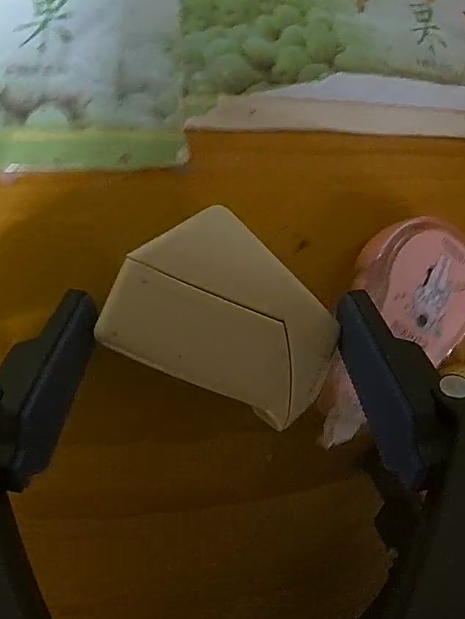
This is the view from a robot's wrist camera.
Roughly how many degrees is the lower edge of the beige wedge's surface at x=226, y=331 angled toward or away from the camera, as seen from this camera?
5° away from the camera

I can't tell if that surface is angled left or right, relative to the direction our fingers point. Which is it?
right

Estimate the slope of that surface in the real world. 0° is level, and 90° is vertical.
4°

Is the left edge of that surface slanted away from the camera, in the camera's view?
no

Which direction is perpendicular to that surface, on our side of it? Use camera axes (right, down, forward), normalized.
x=0.20, y=0.03, z=-0.98

